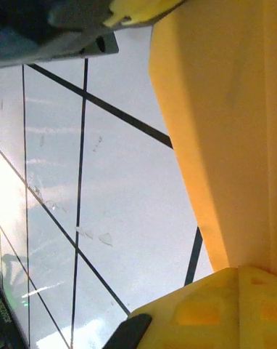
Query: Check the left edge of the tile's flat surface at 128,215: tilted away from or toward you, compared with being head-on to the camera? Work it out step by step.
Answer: Normal (right, down, forward): [-0.84, 0.13, -0.52]
Result: Away
